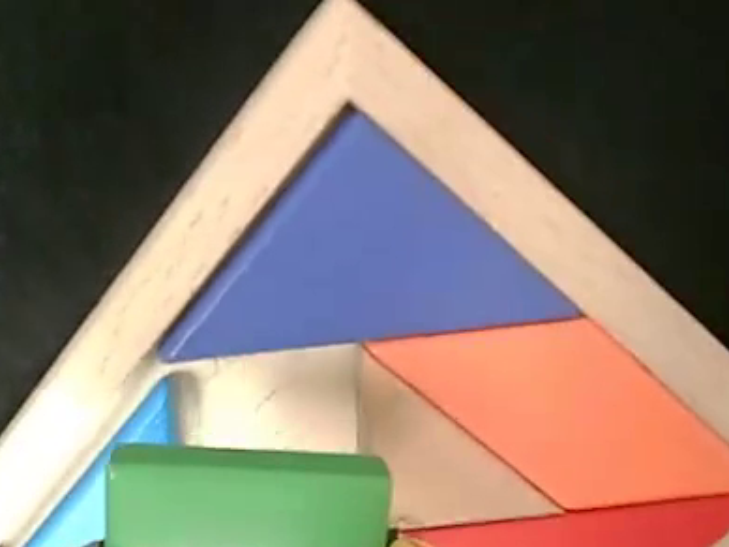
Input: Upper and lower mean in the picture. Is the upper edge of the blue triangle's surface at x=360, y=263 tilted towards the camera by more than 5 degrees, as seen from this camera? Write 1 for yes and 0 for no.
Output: 1
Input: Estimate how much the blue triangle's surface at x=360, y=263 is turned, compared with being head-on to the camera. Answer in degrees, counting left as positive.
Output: -10
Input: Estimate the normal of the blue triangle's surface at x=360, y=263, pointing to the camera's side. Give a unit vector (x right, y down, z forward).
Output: x=0.17, y=0.31, z=-0.94
